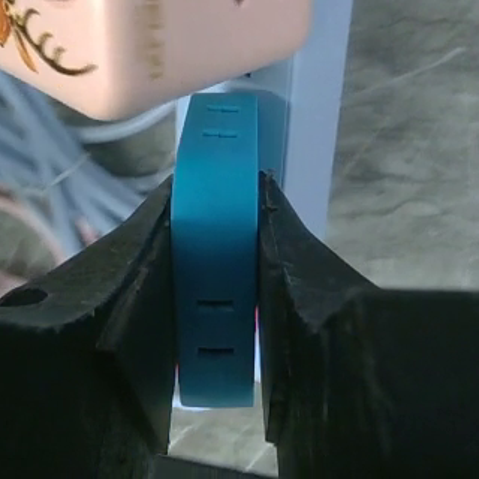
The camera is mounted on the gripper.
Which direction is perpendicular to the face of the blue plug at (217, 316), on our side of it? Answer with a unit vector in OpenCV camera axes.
[0.00, 0.42, -0.91]
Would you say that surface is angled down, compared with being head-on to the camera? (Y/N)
Y
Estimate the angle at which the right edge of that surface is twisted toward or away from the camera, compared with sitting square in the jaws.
1 degree away from the camera.
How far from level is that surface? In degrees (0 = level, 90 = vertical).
11 degrees.
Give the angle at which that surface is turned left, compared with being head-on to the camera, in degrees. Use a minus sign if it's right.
2
